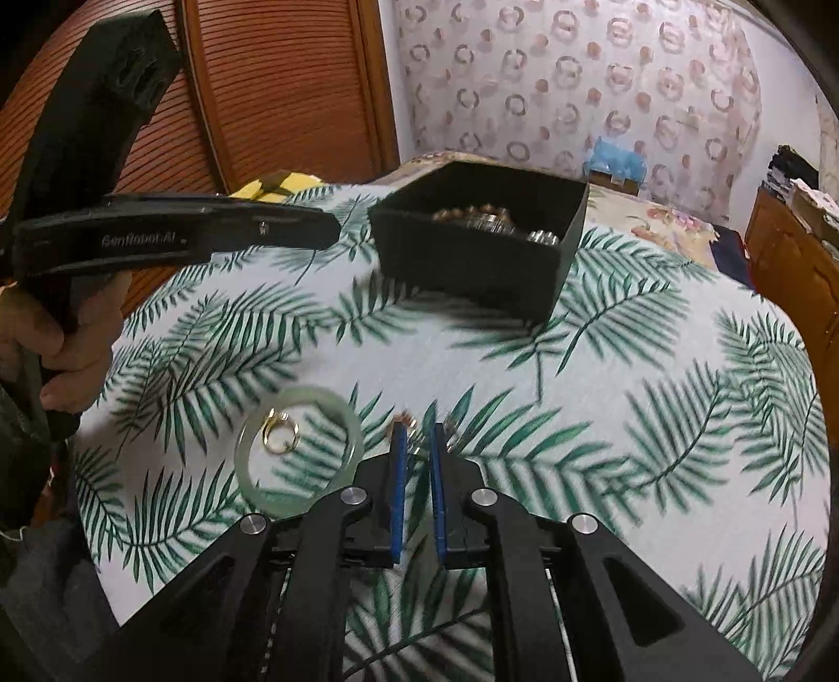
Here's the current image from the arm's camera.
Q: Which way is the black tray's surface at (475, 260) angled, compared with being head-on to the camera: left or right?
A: Left.
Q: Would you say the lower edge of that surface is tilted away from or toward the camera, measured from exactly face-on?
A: Away.
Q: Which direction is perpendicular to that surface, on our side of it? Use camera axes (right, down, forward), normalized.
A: (-0.54, 0.67, -0.51)
